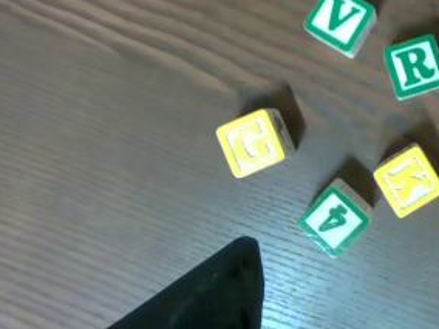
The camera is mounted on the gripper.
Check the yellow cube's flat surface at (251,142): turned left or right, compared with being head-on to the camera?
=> left
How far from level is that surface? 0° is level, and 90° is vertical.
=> 1°
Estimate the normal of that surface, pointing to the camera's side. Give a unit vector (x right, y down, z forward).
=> (-0.31, 0.10, -0.95)
